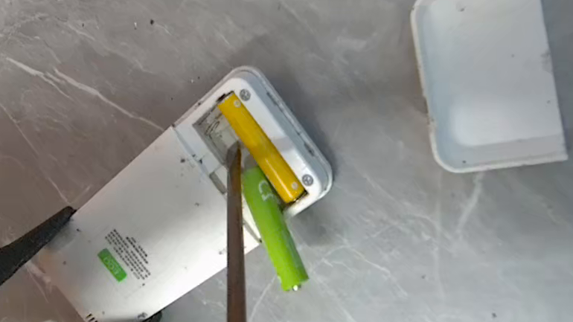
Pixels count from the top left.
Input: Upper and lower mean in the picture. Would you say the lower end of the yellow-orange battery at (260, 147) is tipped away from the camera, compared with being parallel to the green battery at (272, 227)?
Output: yes
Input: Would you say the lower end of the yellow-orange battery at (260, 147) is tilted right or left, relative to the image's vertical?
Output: right
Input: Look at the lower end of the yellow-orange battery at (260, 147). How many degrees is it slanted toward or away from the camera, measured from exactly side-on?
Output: away from the camera by 4 deg
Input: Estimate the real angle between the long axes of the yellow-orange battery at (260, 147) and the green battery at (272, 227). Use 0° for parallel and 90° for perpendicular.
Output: 20 deg
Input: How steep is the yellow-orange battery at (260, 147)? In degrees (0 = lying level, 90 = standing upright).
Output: 18 deg
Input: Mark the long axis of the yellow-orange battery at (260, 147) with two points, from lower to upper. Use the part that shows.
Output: (297, 199) and (223, 97)
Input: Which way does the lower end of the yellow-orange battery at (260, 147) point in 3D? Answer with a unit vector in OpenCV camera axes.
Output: [0.60, 0.79, 0.13]
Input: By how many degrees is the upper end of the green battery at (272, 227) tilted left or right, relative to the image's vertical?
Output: left by 22 deg
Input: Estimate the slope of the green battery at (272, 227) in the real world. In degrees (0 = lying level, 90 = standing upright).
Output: 2 deg
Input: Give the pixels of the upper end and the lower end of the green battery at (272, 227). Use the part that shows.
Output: (248, 168) and (297, 288)
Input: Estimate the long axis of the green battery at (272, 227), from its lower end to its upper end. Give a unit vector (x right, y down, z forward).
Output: [-0.41, -0.90, 0.14]
